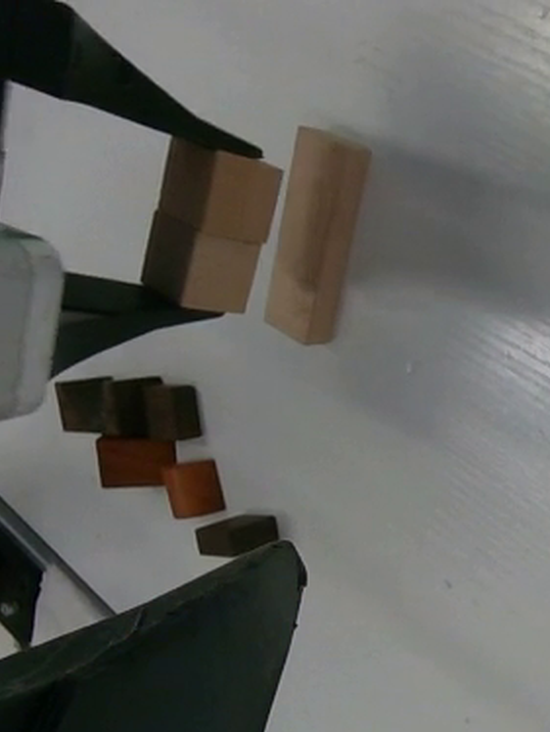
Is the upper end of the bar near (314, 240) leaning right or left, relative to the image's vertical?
Right
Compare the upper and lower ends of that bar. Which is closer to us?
The upper end
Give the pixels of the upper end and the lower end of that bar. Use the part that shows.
(336, 134) and (294, 341)
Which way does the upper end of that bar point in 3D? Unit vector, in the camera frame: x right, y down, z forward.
(0.18, -0.90, -0.39)
